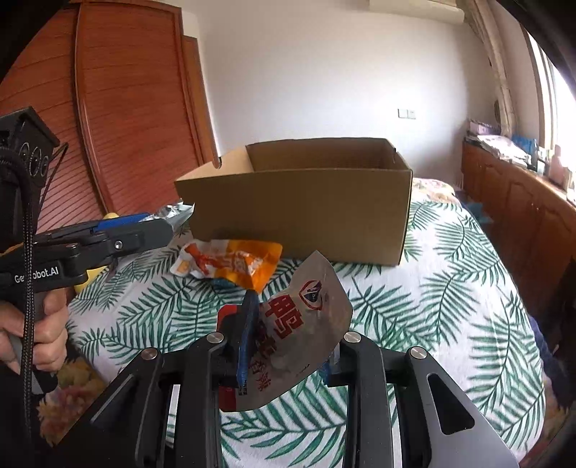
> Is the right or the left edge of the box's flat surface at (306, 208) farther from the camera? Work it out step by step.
Normal (right, down, forward): x=-0.28, y=0.57, z=-0.77
Result: left
